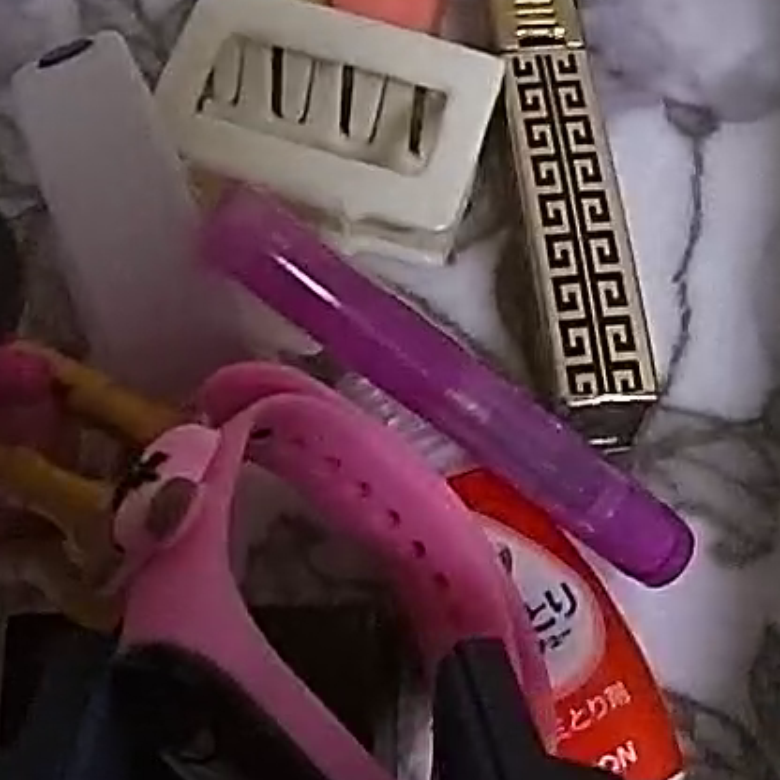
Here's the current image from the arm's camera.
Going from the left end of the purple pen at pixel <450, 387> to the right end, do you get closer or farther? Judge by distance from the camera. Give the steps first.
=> Ends: right <684, 568>; left <213, 208>
Axis, left to right (right, down, forward): (0.78, 0.59, 0.19)
Result: Farther.
